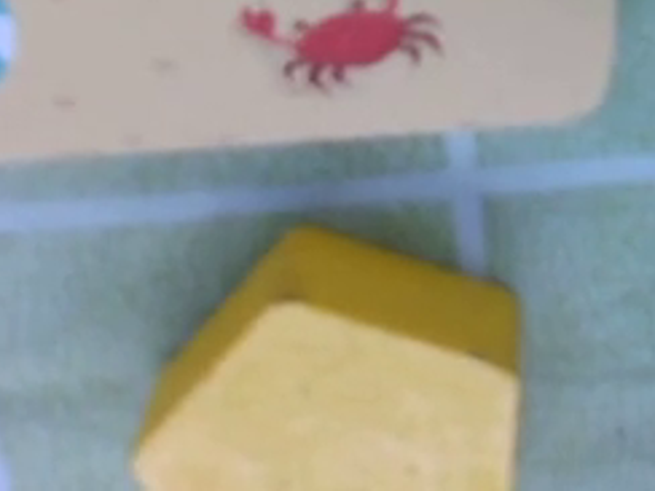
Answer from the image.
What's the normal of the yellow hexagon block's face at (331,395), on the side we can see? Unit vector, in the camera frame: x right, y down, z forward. [-0.10, 0.56, -0.82]
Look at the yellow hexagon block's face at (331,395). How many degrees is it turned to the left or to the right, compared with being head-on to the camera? 7 degrees to the left
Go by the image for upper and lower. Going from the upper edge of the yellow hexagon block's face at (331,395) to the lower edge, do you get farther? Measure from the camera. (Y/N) Y
